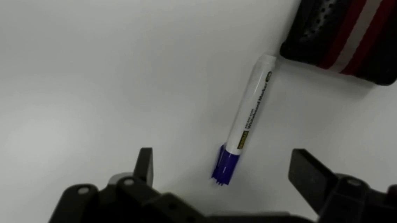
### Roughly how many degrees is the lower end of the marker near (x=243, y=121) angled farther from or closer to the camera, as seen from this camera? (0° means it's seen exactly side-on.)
farther by 16°

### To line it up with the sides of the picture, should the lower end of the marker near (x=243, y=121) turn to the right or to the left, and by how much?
turn it right by 23°

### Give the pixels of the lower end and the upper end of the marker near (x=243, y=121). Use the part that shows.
(x=217, y=183) and (x=271, y=55)

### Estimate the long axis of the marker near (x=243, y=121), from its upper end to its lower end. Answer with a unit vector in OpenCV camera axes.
x=-0.31, y=0.91, z=0.28

